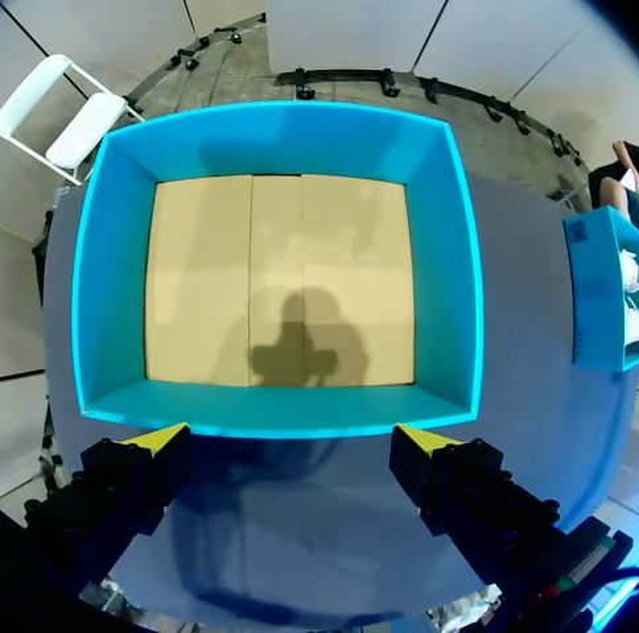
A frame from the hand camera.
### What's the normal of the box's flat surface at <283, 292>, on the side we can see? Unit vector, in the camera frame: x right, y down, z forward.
[0.10, -0.02, -0.99]

